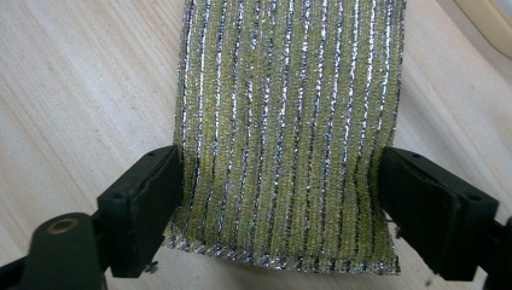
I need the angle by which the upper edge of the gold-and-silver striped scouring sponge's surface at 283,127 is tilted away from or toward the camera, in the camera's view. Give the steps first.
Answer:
Normal (right, down, forward): x=-0.04, y=-0.04, z=-1.00
Result: Away by 6°.
